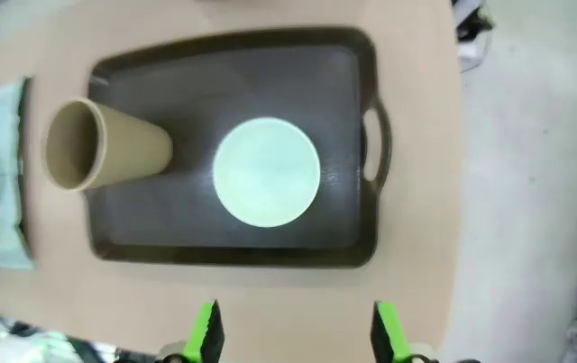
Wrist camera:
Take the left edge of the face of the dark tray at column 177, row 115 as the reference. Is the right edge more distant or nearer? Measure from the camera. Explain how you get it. Normal (right, down, forward): x=-0.10, y=0.03, z=-0.99
Result: nearer
